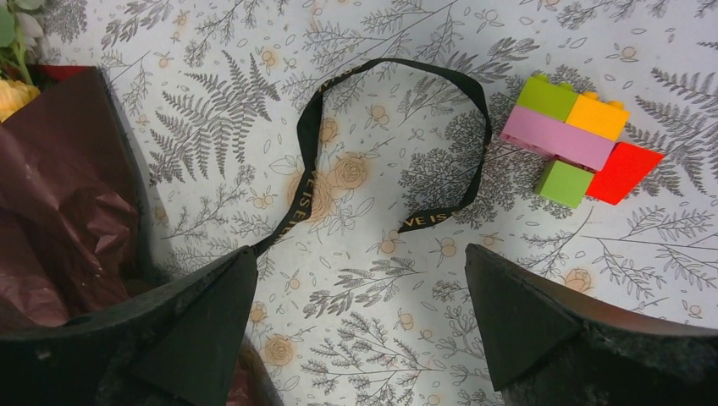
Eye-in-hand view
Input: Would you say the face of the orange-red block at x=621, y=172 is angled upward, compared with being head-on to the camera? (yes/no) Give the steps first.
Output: Normal (right, down, forward): x=-0.39, y=0.67, z=-0.63
Result: no
